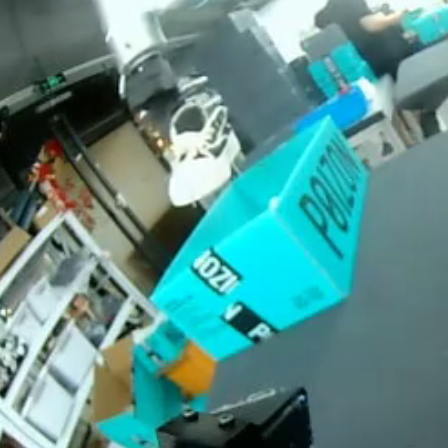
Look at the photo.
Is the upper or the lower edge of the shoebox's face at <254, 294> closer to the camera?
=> The upper edge
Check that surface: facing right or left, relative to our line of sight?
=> Left
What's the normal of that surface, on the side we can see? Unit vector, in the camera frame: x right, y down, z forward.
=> [-0.35, 0.50, -0.79]
